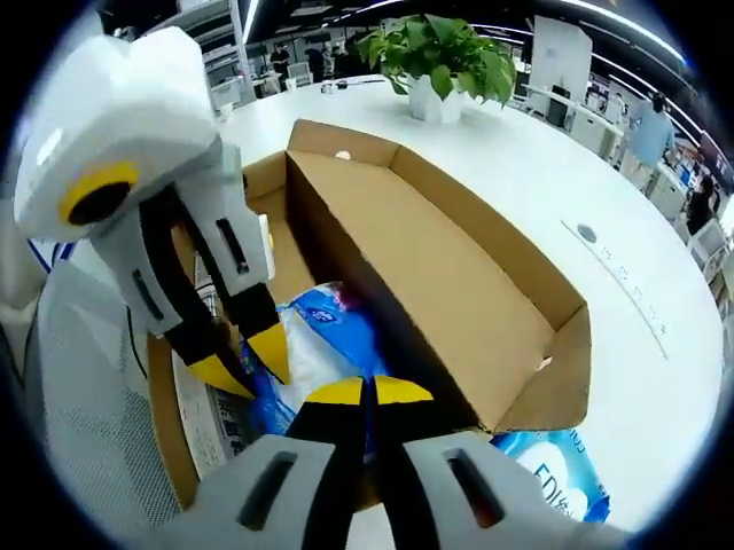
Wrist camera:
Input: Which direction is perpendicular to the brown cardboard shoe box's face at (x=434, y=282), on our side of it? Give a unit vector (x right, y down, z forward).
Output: [0.37, -0.72, -0.59]
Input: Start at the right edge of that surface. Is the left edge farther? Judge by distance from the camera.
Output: No.
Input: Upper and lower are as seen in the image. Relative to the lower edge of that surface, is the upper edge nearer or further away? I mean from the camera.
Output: Further away.
